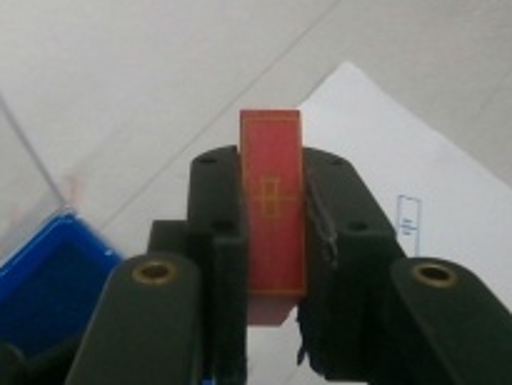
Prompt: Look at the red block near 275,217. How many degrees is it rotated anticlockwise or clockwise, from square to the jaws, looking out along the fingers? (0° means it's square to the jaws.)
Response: 0°.

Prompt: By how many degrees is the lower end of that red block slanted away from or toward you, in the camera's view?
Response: Toward by 13°.

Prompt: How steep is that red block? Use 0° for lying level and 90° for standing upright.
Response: 15°.

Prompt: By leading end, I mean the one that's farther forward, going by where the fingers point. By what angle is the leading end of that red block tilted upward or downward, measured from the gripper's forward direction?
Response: Up by 63°.

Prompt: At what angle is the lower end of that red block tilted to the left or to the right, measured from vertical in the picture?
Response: Right by 1°.

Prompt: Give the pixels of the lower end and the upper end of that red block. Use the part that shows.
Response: 278,323 and 273,109

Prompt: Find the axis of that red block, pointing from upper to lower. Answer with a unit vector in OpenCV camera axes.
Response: [0.02, 0.97, -0.26]

